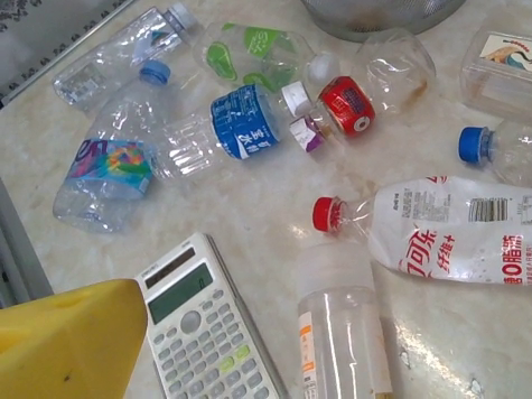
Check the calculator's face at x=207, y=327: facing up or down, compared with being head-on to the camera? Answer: Up.
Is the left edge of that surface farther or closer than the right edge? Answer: Farther.
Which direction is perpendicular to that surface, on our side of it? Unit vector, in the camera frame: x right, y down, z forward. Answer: [-0.42, -0.41, -0.81]
